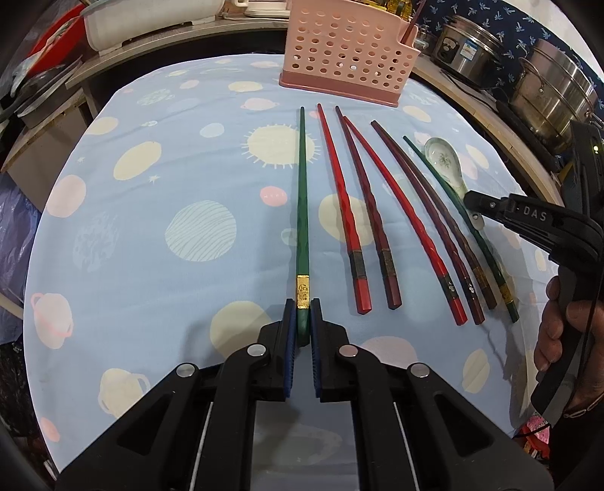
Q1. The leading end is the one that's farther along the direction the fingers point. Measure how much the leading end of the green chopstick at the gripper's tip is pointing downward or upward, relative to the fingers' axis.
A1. Upward by 45 deg.

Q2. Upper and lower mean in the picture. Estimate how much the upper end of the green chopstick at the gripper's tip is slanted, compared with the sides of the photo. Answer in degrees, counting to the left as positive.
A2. 0

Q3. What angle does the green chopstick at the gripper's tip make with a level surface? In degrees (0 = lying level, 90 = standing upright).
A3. 1 deg.

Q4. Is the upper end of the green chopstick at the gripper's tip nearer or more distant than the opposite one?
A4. More distant.

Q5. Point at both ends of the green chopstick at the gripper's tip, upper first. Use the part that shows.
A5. (302, 107) and (302, 346)

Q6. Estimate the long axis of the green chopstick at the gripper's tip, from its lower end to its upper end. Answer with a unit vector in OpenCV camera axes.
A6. [0.00, -0.87, 0.50]

